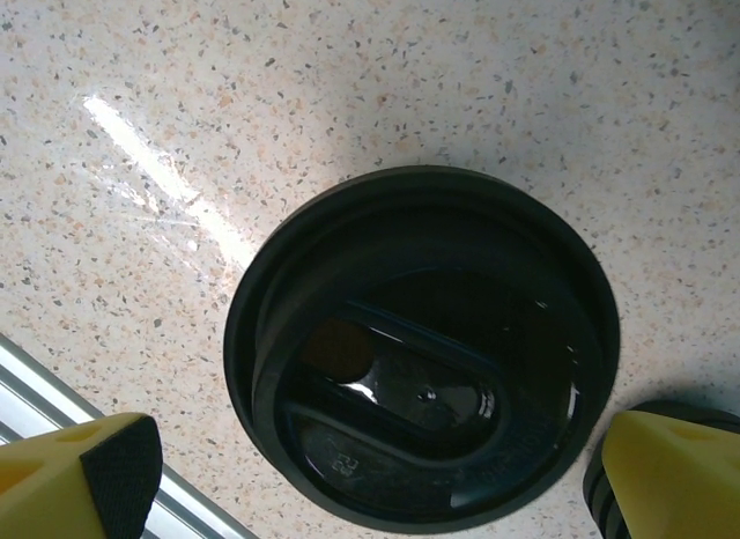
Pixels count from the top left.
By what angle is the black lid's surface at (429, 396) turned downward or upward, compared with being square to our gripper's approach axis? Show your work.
Normal (right, down, forward): (-0.04, 0.33, -0.94)
Fingers: (0.01, -0.45, 0.89)
Result: 7 degrees up
